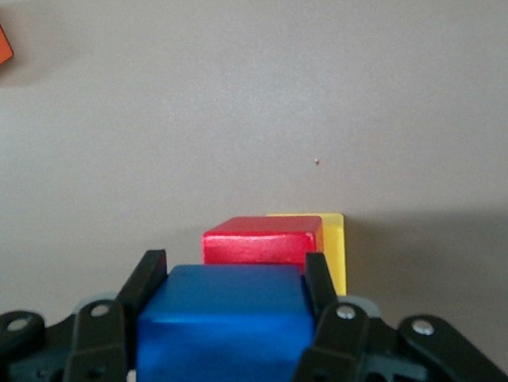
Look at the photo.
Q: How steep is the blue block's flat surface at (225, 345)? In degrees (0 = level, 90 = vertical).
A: 9°
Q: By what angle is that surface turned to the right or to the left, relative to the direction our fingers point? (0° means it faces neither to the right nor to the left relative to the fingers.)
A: left by 3°
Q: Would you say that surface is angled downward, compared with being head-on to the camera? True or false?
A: true
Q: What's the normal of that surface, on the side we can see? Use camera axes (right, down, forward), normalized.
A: (-0.07, 0.12, -0.99)
